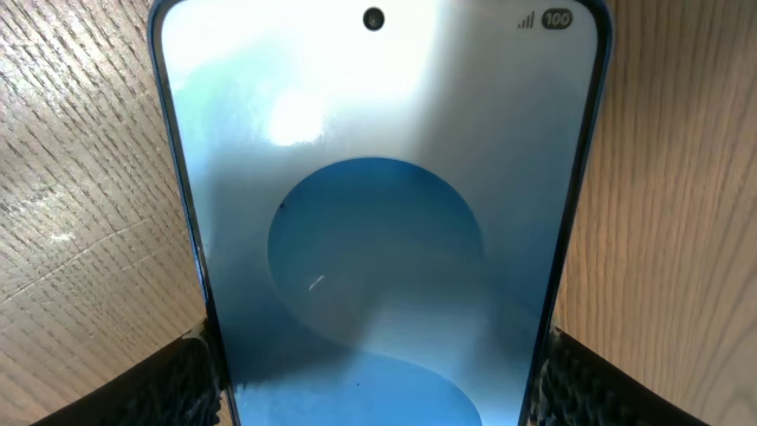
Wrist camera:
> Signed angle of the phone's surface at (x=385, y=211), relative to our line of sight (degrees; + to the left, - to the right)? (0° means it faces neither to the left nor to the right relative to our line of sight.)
2
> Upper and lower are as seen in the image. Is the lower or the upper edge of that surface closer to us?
The upper edge
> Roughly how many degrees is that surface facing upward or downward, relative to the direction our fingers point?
4 degrees upward
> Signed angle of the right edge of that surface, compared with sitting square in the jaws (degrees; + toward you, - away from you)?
2
